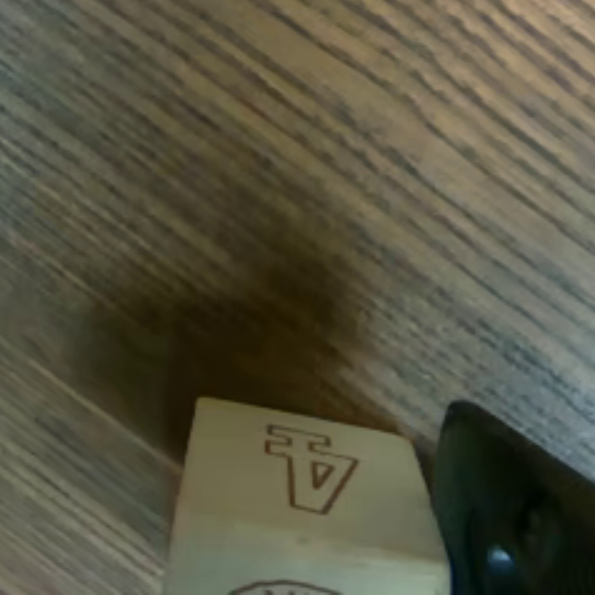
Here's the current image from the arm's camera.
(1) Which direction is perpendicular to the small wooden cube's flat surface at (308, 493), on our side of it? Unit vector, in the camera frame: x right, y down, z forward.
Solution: (0.17, -0.94, -0.31)
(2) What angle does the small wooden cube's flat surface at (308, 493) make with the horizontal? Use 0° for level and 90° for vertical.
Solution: 88°
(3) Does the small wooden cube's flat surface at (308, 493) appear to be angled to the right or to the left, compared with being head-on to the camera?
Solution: right
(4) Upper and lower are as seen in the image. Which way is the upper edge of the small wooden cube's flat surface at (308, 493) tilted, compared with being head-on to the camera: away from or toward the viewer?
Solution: away
